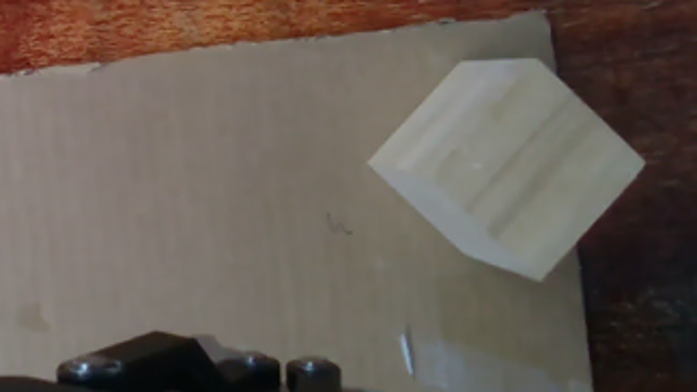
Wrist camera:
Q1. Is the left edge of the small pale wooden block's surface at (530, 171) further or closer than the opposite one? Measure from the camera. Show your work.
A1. Normal (right, down, forward): x=0.34, y=0.08, z=-0.94
Result: closer

